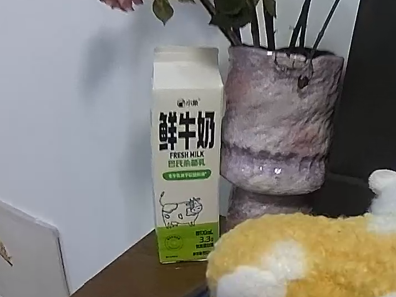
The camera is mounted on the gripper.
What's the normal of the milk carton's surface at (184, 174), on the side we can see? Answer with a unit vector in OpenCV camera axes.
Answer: [0.12, 0.29, -0.95]
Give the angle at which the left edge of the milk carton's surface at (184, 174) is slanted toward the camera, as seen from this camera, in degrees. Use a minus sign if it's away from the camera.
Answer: 6
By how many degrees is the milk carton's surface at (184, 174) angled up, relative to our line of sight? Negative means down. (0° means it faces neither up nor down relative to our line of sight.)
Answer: -21
